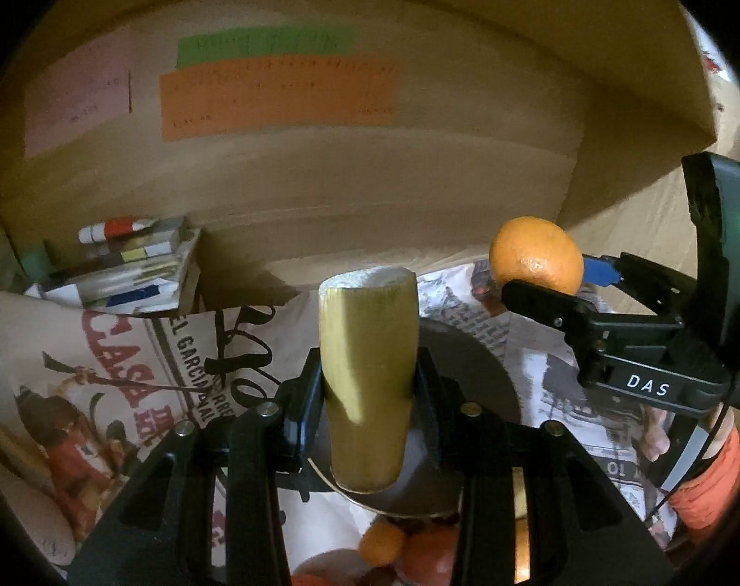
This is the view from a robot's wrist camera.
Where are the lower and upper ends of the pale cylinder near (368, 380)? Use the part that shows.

(364, 492) and (372, 266)

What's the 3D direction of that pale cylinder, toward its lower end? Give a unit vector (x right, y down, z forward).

(-0.03, 0.99, 0.16)

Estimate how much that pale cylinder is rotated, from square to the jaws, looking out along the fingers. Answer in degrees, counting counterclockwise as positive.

-1

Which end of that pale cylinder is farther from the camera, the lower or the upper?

The lower end.

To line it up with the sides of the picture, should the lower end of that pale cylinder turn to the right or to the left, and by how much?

Turn it 2 deg to the right.

